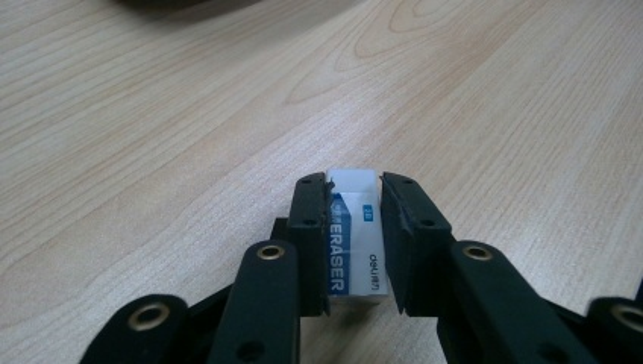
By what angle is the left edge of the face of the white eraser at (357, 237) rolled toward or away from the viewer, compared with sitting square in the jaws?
toward by 3°
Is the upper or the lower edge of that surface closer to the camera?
lower
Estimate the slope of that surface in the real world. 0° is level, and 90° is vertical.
2°
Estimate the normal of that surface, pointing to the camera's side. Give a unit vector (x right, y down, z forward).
x=0.06, y=-0.55, z=-0.84
